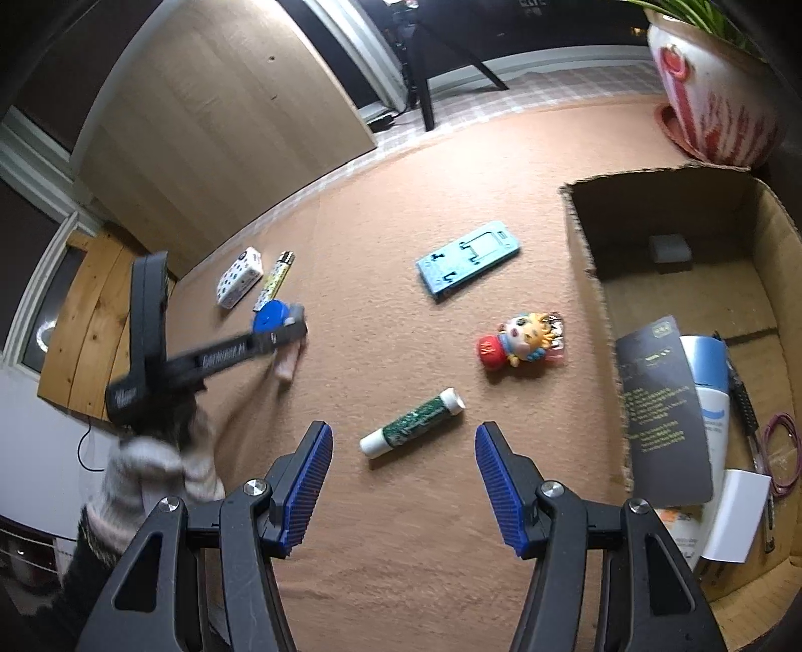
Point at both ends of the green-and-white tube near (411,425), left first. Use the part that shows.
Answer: (363,453) and (459,395)
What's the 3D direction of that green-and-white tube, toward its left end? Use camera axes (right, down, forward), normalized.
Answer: (-0.80, 0.57, 0.16)
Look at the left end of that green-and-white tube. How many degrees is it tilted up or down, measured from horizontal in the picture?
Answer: down by 31°
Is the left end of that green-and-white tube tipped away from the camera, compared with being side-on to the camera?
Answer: yes
